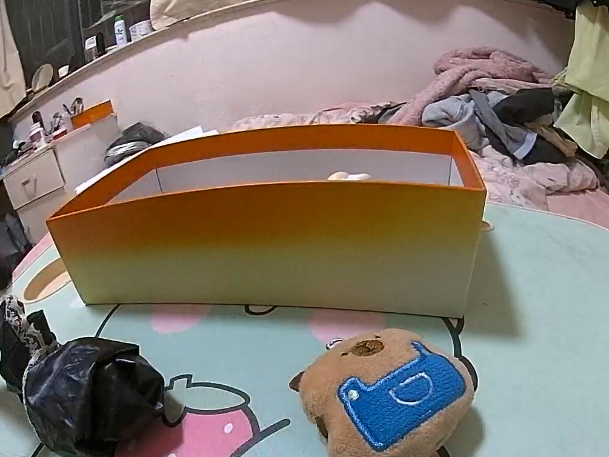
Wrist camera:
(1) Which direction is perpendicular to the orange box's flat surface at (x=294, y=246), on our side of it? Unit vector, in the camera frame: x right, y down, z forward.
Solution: (-0.25, 0.44, -0.86)
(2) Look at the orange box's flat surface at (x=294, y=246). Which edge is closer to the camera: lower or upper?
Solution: the upper edge
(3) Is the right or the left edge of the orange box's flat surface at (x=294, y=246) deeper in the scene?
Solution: the left edge
